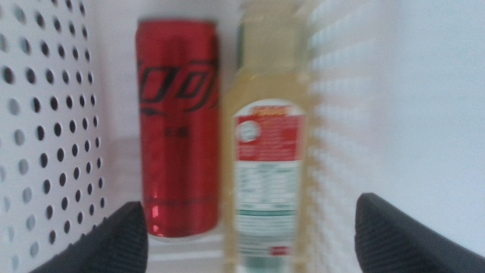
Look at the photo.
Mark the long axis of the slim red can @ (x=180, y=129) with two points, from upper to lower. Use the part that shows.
(x=177, y=20) and (x=183, y=237)
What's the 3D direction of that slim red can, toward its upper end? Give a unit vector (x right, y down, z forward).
x=0.00, y=-0.99, z=-0.14
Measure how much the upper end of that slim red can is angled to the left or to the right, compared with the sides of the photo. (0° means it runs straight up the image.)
1° to the left
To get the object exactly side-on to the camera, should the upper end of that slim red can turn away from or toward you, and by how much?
Turn it 7° away from me
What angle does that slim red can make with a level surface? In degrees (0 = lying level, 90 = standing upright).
3°
